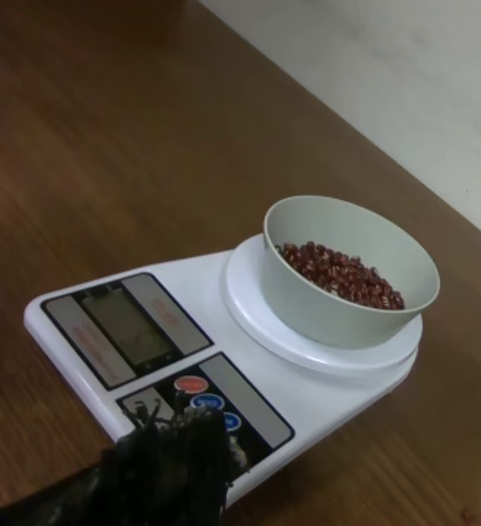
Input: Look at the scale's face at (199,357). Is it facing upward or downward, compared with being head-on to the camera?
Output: Up
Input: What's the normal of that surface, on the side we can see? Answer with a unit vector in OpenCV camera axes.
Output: x=0.17, y=-0.73, z=-0.66
